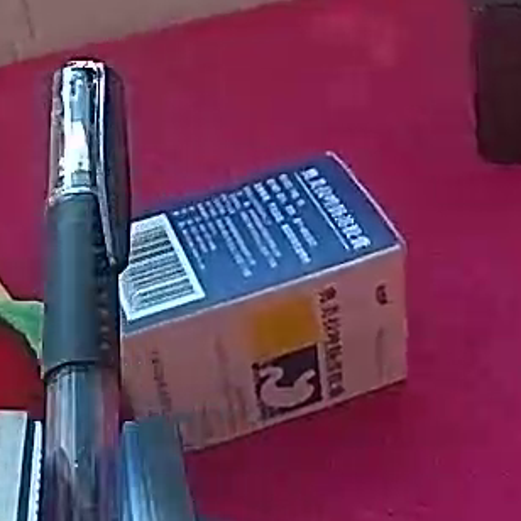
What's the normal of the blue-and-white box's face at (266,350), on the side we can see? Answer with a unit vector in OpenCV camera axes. (0.32, 0.55, -0.77)
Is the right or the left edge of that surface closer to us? left
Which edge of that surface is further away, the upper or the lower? lower
